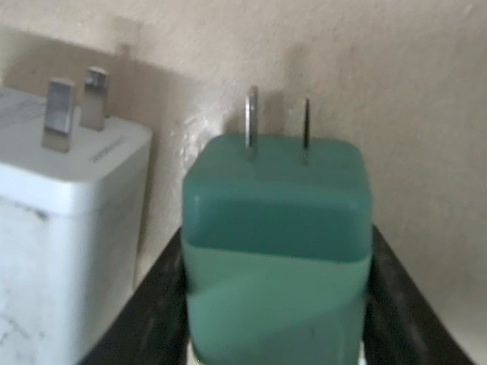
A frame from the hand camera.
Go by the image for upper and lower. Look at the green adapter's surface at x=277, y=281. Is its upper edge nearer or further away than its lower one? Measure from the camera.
Nearer
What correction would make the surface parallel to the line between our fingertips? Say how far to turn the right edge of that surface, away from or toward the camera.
Turn it 4 degrees away from the camera
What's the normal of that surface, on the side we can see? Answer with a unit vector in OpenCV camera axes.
x=-0.14, y=0.44, z=-0.89
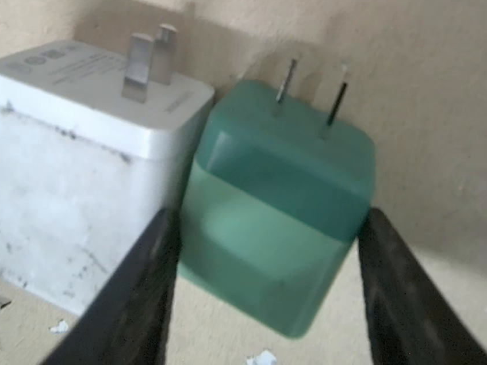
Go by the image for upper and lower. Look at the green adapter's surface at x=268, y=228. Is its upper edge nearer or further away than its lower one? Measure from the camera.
Nearer
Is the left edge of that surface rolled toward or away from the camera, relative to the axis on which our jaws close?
Away from the camera
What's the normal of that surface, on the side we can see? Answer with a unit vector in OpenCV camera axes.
x=-0.23, y=0.48, z=-0.84
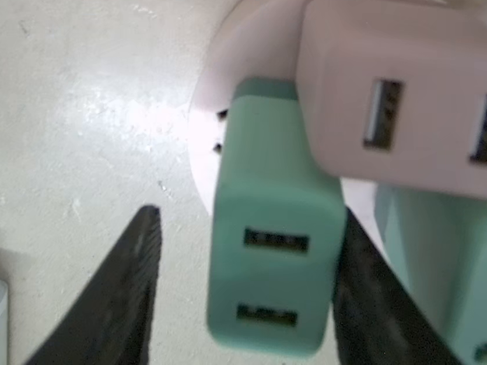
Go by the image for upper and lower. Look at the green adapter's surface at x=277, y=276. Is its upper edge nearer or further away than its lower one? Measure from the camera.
Nearer
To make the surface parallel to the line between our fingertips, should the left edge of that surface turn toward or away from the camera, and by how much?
Turn it 5 degrees toward the camera
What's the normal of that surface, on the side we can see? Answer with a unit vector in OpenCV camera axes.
x=-0.08, y=0.60, z=-0.80
